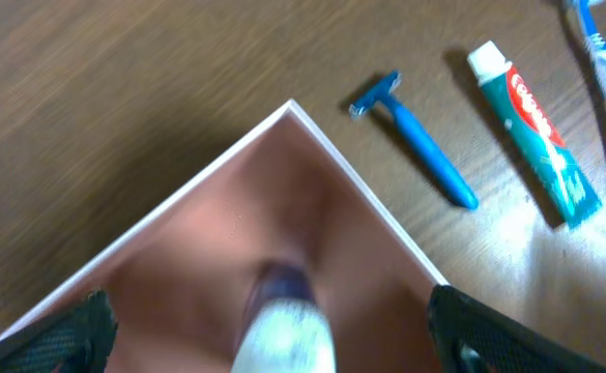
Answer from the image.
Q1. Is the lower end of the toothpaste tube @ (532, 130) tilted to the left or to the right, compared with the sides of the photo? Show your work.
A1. Ends: lower (592, 222); upper (478, 48)
Result: right

